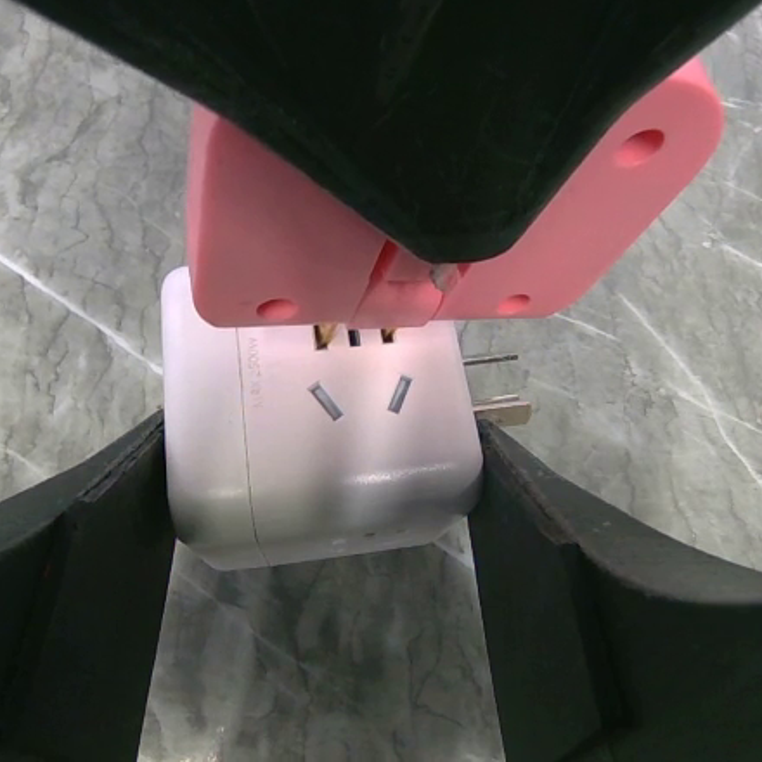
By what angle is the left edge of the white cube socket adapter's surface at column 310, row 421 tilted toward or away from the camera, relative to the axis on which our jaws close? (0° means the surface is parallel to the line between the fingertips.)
4 degrees toward
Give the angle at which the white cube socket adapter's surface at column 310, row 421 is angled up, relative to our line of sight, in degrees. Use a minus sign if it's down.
17
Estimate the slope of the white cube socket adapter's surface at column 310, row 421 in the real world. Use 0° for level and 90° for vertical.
2 degrees
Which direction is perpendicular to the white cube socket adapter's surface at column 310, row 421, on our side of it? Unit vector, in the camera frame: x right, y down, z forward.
x=0.10, y=-0.35, z=-0.93
